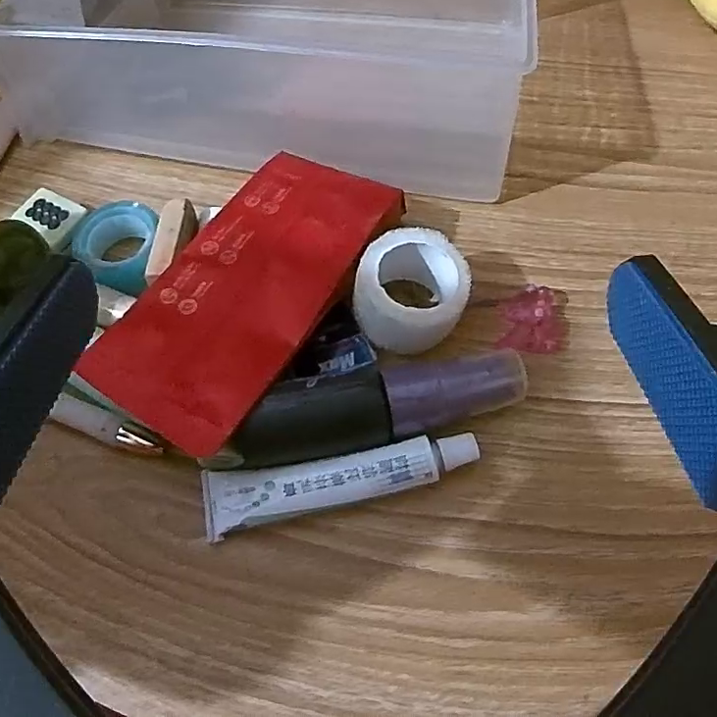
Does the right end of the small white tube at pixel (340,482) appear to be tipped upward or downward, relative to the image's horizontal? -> Up
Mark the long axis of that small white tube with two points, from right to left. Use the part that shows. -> (478,445) and (200,506)
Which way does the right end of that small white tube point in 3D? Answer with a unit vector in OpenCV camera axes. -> [0.97, -0.26, -0.03]
